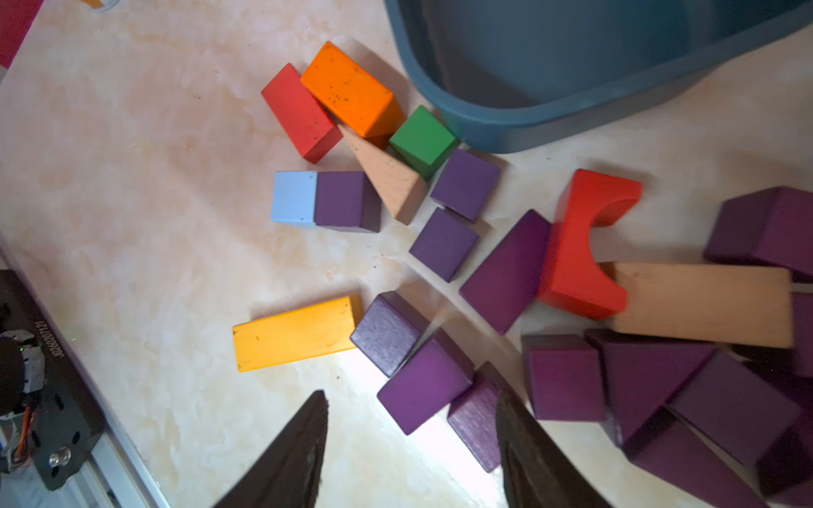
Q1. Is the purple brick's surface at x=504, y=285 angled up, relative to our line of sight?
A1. Yes

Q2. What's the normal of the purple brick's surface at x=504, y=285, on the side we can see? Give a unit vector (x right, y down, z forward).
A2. (-0.04, -0.26, -0.96)

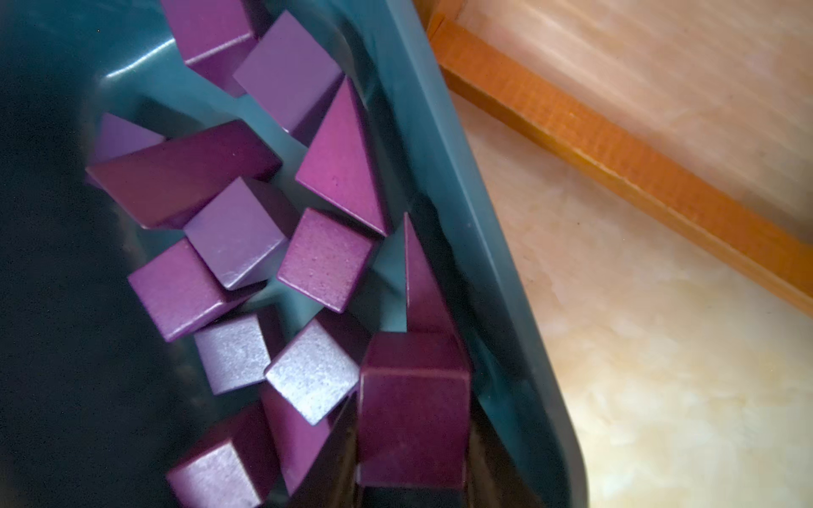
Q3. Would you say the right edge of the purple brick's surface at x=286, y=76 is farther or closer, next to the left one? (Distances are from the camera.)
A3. Closer

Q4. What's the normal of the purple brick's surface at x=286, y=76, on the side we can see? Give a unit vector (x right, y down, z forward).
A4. (-0.07, 0.10, -0.99)

